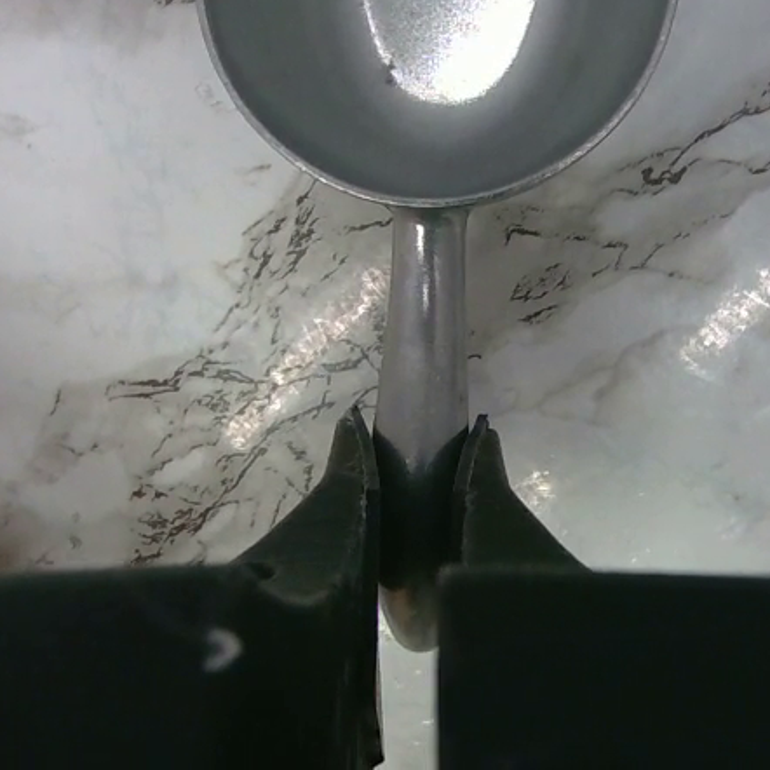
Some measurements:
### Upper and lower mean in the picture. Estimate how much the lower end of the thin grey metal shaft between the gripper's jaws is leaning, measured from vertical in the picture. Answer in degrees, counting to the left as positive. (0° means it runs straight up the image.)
3

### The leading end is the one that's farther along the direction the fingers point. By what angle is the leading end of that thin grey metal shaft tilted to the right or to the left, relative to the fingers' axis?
Right by 5 degrees

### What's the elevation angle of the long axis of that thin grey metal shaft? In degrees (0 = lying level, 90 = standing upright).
19 degrees

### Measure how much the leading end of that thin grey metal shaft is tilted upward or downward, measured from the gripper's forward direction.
Up by 36 degrees

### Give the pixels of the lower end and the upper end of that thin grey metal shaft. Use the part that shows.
406,650 and 433,207

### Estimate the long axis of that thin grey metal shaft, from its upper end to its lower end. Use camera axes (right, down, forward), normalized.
(-0.06, 1.00, -0.02)

